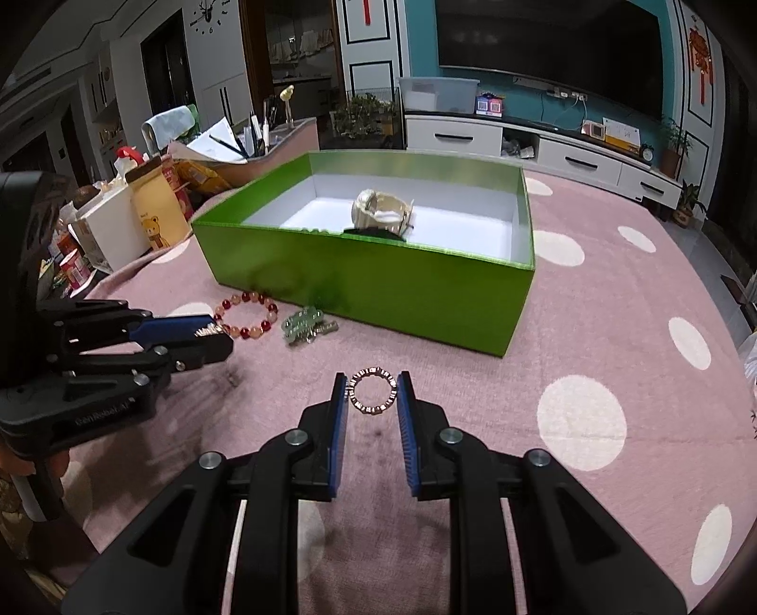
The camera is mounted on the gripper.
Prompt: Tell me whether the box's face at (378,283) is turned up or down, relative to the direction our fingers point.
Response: Down

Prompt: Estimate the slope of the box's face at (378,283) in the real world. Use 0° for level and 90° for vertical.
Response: 90°

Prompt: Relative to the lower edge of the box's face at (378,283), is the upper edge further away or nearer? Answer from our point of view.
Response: Nearer

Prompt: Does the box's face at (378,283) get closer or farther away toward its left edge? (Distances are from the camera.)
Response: Farther away

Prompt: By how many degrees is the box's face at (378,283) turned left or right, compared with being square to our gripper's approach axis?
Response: Left by 26°

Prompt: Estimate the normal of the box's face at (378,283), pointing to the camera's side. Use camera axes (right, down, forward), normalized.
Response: (-0.38, 0.67, -0.64)

